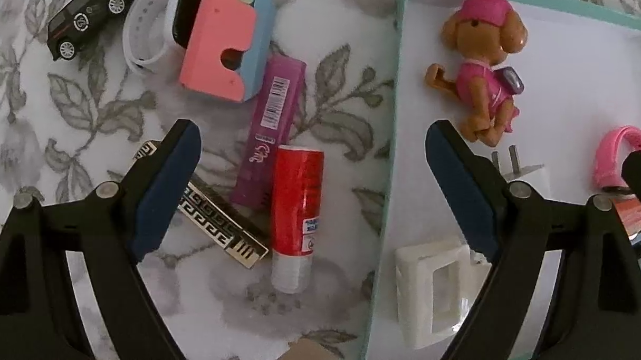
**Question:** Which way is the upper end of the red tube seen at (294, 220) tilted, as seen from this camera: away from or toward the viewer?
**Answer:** toward

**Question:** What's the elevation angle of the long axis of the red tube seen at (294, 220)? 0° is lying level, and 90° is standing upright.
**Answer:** 7 degrees

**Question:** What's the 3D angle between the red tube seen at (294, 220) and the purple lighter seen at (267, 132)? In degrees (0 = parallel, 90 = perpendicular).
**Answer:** 13 degrees

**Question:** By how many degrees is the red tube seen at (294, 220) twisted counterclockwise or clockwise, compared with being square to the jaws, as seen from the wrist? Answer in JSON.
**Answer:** {"direction": "CW", "degrees": 5}

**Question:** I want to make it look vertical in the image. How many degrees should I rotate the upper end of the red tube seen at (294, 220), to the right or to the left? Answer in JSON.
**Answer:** {"turn": "left", "degrees": 5}

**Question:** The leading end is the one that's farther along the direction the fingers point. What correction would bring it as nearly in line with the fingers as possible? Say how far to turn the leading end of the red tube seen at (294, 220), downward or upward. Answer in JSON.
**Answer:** {"turn": "down", "degrees": 59}

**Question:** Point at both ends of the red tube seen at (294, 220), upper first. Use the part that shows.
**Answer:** (300, 146) and (288, 293)

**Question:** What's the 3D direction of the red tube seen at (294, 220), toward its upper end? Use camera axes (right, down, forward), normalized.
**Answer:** x=0.07, y=-0.98, z=-0.16

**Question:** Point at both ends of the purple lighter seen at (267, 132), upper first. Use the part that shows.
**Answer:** (290, 57) and (244, 206)

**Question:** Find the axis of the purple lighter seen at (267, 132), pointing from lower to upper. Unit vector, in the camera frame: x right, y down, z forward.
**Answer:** x=0.26, y=-0.96, z=-0.03

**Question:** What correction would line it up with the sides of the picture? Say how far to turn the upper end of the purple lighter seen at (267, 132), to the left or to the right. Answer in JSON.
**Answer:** {"turn": "left", "degrees": 17}

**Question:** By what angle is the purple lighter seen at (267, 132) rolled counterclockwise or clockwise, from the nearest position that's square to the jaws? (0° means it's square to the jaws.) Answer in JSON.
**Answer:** {"direction": "CW", "degrees": 19}

